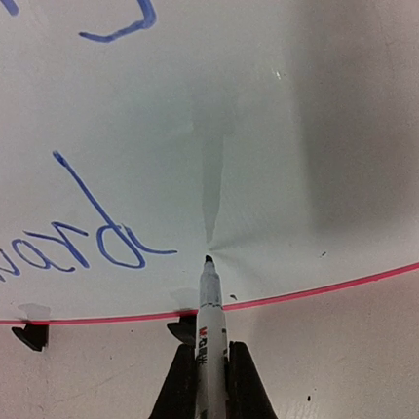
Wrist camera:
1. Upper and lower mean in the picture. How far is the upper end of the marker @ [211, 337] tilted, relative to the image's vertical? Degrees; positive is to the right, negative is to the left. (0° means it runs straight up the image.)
-1
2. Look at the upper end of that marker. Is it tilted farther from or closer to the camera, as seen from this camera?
farther
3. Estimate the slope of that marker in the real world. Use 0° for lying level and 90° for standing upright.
47°
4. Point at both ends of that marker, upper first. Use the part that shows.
[210, 255] and [213, 418]
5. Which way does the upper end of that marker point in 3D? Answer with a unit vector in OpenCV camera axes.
(0.00, -0.29, 0.96)
